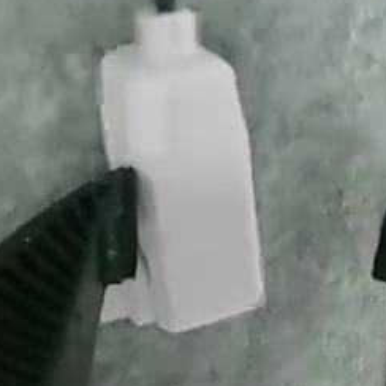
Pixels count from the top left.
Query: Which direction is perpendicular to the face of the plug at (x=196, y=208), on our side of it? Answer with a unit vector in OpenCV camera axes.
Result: (0.36, 0.31, -0.88)
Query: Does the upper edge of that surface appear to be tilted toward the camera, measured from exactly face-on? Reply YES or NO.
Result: YES
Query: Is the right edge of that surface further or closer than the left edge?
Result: Further
